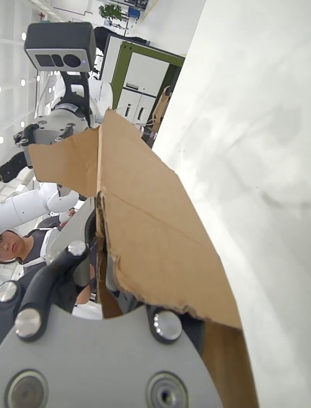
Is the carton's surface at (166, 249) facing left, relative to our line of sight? Nope.
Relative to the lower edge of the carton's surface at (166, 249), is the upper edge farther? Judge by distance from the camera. Yep.
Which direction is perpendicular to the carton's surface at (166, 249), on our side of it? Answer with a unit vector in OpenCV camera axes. [0.51, -0.61, -0.60]
